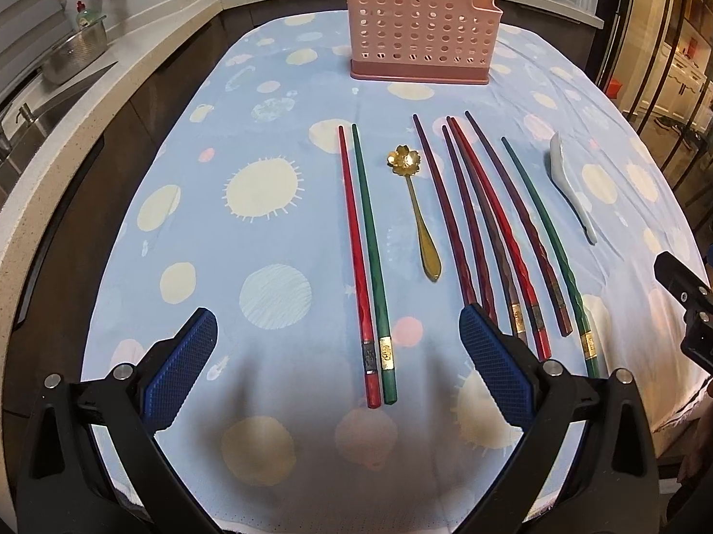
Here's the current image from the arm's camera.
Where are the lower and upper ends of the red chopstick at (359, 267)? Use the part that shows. (375, 408) and (340, 126)
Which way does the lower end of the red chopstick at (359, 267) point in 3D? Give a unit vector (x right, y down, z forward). (0.11, 0.89, -0.44)
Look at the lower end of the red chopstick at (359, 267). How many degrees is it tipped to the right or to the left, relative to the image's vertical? 7° to the right
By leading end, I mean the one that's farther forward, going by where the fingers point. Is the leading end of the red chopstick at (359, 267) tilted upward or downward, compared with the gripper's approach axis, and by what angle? 39° upward
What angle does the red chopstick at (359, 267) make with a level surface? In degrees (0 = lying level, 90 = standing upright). 0°
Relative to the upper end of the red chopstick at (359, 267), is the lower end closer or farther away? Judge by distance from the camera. closer
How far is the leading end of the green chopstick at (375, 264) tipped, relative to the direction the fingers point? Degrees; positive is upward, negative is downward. 40
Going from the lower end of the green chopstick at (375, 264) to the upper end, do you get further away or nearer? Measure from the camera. further away
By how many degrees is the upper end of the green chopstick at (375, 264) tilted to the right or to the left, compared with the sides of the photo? 8° to the left
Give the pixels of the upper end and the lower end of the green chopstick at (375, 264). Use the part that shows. (353, 124) and (391, 404)
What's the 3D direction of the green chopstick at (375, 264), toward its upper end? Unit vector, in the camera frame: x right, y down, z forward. (-0.09, -0.90, 0.43)
